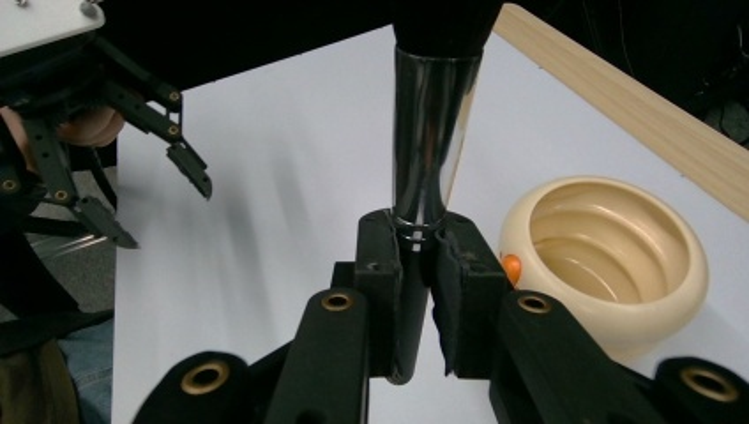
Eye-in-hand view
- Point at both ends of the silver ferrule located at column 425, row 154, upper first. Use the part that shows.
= column 435, row 51 and column 415, row 250
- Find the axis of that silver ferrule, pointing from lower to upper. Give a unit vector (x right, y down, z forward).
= x=0.00, y=-0.74, z=-0.67
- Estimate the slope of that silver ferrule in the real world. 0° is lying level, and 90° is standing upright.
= 77°
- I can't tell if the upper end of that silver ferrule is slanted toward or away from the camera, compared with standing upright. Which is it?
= away from the camera
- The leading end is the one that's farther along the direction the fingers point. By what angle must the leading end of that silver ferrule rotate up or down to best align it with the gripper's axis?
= turn it 65° up
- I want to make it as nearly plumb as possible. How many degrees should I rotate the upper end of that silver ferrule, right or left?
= turn it 7° left
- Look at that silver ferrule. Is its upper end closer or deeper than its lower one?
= closer
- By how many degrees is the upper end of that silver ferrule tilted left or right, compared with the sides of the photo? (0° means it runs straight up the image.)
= 6° right
